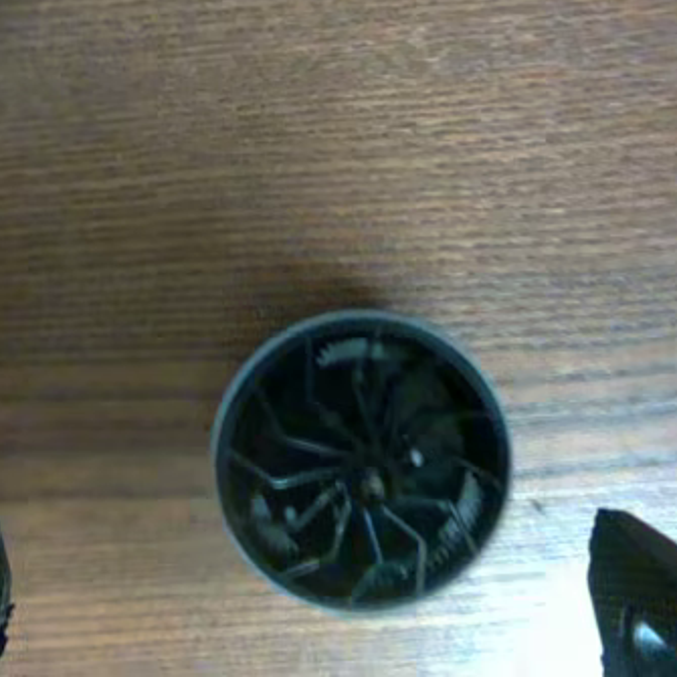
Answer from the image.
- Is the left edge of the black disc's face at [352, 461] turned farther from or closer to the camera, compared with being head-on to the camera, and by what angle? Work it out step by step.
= Normal (right, down, forward): [0.05, -0.05, -1.00]
Result: Closer by 4 deg.
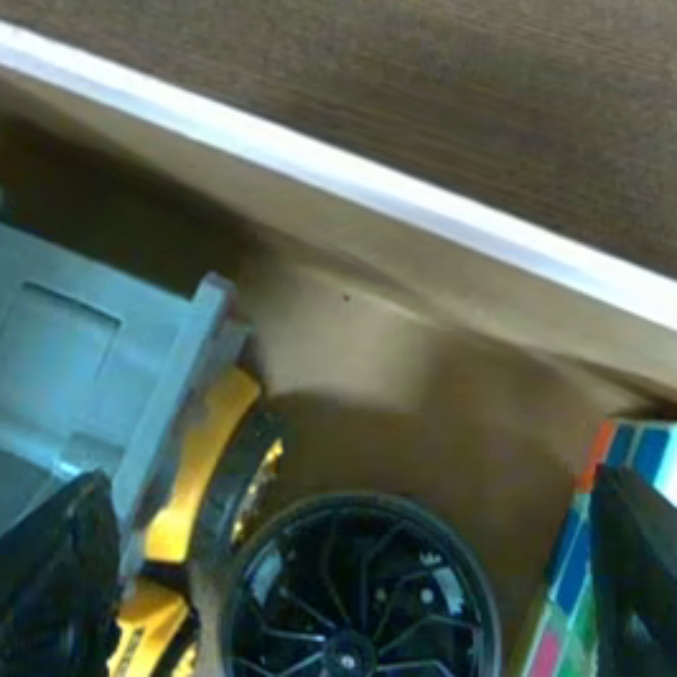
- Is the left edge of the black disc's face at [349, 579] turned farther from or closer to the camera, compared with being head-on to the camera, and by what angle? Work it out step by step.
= Normal (right, down, forward): [0.00, -0.13, -0.99]
Result: Closer by 1 deg.
